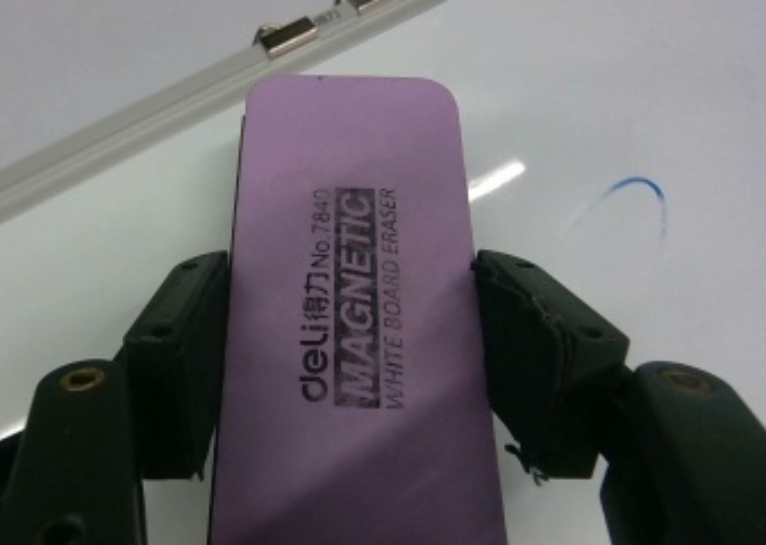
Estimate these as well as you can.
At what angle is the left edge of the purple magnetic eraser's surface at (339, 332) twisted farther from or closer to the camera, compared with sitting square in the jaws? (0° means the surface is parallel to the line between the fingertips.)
0°
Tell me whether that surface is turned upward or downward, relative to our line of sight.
up
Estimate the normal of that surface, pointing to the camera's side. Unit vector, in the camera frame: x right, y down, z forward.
x=0.15, y=-0.35, z=-0.92
